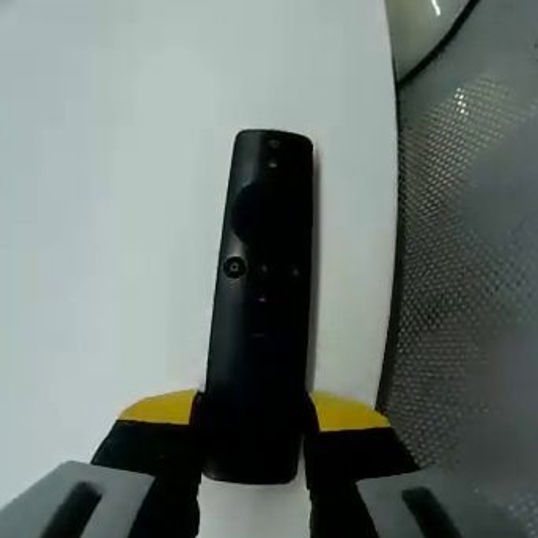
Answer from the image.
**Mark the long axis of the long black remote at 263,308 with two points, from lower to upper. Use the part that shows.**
249,483 and 274,131

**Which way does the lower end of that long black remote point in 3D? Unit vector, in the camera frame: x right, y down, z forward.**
(-0.06, 0.97, -0.22)

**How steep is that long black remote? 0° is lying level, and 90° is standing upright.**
1°

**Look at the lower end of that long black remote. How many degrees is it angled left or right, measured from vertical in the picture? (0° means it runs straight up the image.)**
left by 4°

